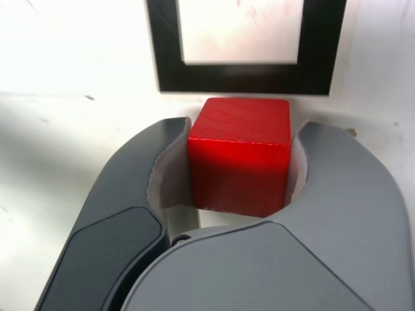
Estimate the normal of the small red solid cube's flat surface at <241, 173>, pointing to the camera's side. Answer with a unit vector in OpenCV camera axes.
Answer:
[-0.21, 0.53, -0.82]
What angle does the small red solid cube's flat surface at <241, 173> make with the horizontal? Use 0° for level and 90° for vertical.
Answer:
1 degree
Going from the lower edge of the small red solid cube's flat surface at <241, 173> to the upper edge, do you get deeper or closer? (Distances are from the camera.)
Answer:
Closer
